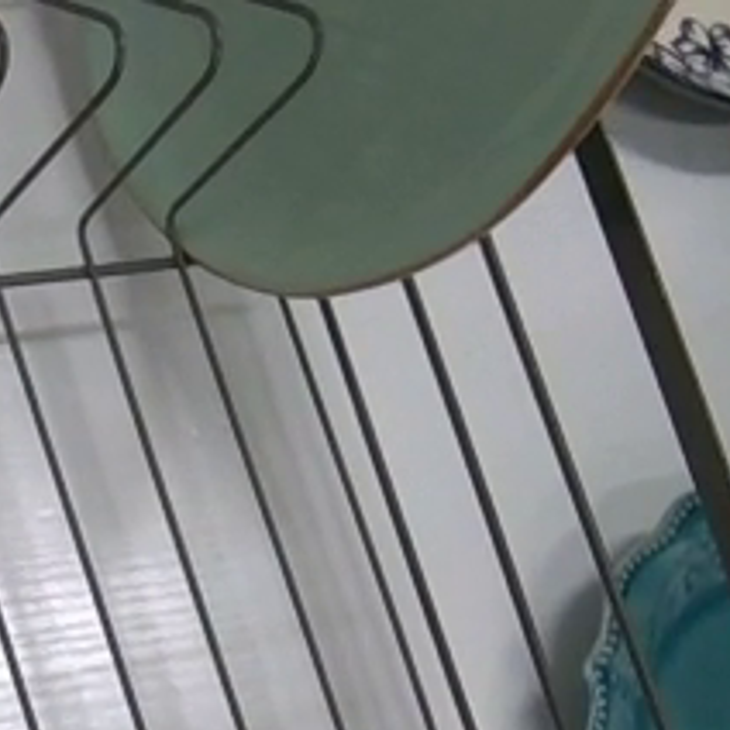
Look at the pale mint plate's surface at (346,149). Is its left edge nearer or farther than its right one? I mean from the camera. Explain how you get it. Normal (right, down, forward): [-0.63, -0.02, -0.78]
Result: farther
